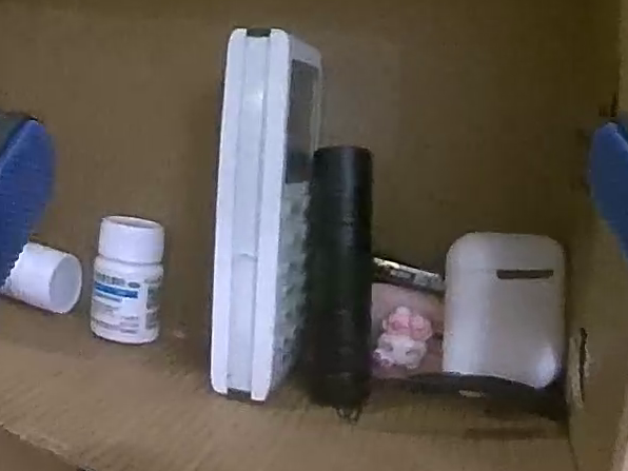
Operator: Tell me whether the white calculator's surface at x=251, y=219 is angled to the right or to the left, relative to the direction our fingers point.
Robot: Left.
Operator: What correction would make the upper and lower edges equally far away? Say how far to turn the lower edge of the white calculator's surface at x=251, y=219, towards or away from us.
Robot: Turn it 7 deg towards us.
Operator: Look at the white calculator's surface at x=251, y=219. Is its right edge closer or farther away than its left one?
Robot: Closer.
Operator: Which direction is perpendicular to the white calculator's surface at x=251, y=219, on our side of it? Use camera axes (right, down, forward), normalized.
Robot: [-0.22, 0.15, -0.96]
